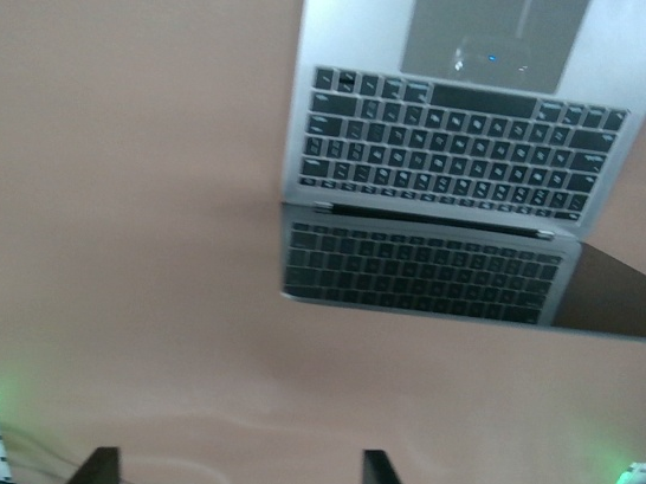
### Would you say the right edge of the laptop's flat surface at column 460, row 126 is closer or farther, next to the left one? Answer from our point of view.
farther

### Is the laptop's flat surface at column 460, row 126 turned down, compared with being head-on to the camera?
yes

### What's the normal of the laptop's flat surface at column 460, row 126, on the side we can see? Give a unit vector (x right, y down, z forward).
[0.10, 0.38, -0.92]

